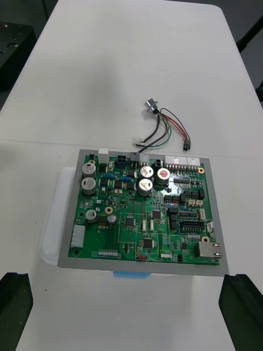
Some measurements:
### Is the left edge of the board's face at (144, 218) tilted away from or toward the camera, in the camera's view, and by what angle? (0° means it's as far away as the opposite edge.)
7° toward

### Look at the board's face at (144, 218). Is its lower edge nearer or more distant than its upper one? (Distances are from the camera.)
nearer

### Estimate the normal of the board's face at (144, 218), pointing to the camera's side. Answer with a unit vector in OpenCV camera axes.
(0.07, -0.50, -0.86)

